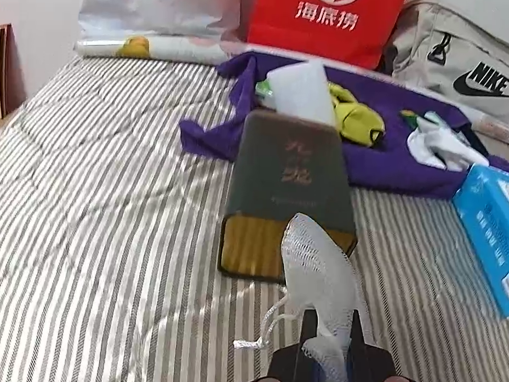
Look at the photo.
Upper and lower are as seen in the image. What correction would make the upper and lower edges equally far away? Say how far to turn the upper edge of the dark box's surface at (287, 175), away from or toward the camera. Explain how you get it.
Normal (right, down, forward): x=0.15, y=-0.73, z=-0.67
Result: Turn it 51° toward the camera
